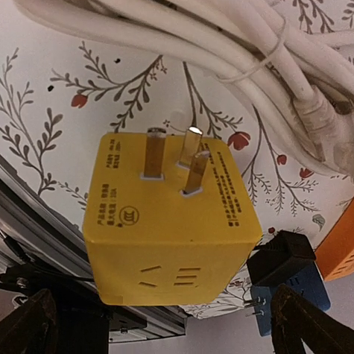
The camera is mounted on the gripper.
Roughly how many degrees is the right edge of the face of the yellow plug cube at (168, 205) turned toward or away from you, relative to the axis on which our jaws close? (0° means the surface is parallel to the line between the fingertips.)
away by 7°

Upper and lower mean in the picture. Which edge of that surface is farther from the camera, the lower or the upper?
upper

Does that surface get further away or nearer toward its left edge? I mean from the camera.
nearer

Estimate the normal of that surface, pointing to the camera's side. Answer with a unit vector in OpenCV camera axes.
[0.14, -0.72, -0.68]

